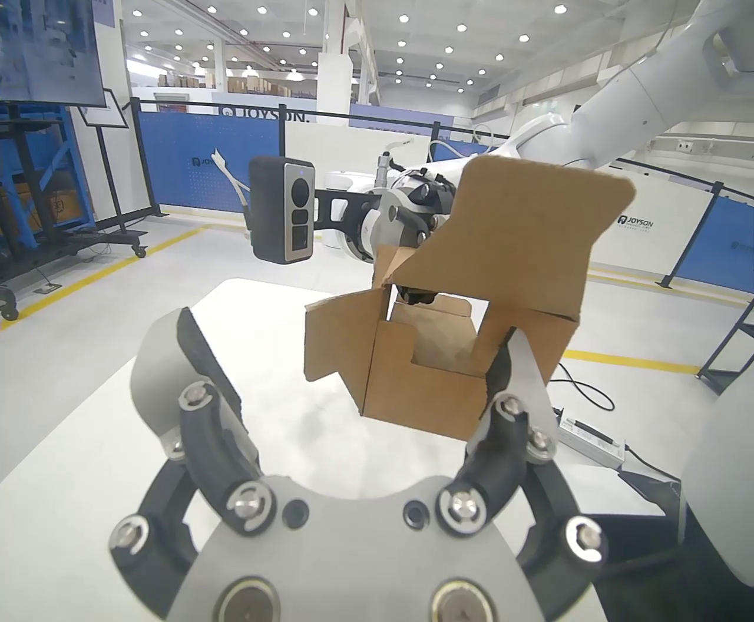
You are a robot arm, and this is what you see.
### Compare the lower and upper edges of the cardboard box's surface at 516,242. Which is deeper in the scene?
lower

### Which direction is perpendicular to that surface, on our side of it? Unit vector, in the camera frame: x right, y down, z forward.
[-0.26, 0.84, -0.48]

